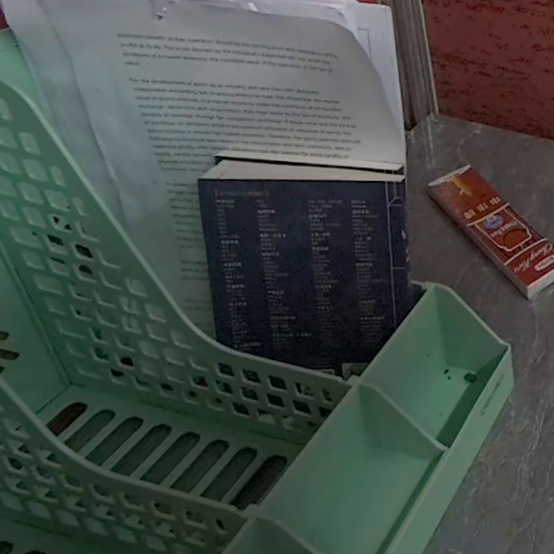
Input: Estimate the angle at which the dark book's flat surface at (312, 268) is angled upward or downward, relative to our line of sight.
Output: 35° down.
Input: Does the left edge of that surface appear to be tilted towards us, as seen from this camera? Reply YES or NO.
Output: NO
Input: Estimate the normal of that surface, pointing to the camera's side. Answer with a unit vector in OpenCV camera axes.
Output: [-0.41, 0.53, -0.74]
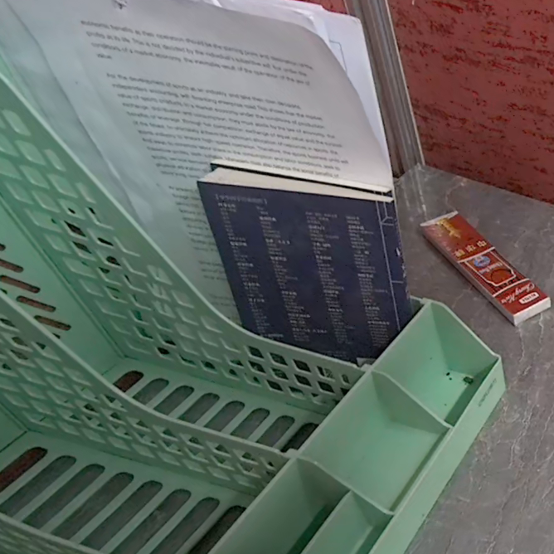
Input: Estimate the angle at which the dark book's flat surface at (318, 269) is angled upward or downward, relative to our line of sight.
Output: 31° down.
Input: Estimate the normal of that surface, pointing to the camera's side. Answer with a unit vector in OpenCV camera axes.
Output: [-0.43, 0.49, -0.76]
